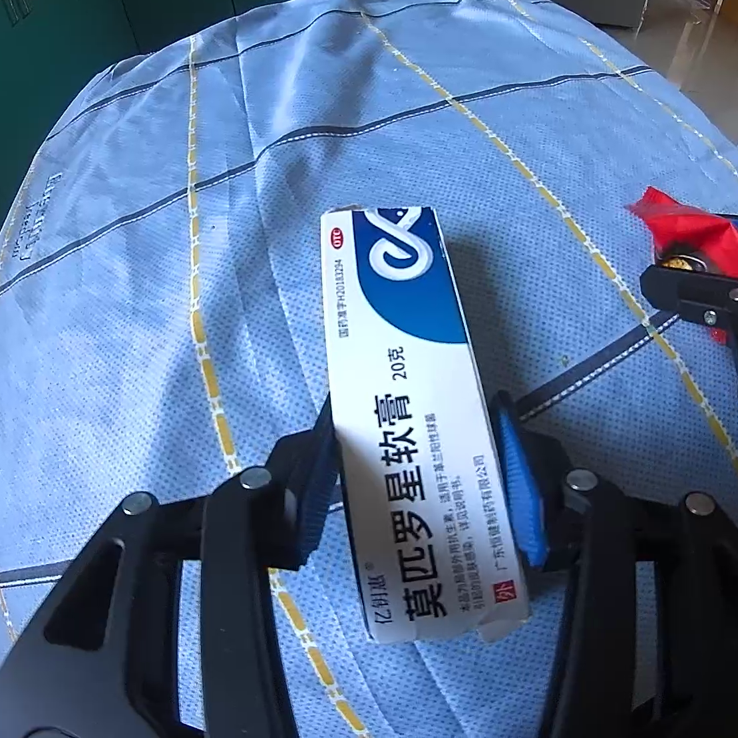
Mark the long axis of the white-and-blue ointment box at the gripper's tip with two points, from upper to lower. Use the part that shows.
(379,202) and (453,649)
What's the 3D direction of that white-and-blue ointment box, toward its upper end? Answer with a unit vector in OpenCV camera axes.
[-0.10, -0.92, 0.38]
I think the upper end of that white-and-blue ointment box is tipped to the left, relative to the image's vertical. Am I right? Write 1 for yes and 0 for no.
1
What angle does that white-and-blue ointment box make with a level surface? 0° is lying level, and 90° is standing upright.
0°
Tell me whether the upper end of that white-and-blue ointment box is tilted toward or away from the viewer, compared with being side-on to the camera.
away
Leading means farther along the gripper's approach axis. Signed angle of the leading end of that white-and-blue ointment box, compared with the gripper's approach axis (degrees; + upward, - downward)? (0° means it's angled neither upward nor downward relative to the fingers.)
43
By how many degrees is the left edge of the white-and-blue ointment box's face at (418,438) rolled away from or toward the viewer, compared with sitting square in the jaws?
2° toward
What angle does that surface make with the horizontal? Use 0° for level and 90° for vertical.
3°
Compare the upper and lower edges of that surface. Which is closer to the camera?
lower
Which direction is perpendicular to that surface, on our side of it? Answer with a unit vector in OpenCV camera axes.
[-0.06, -0.38, -0.92]
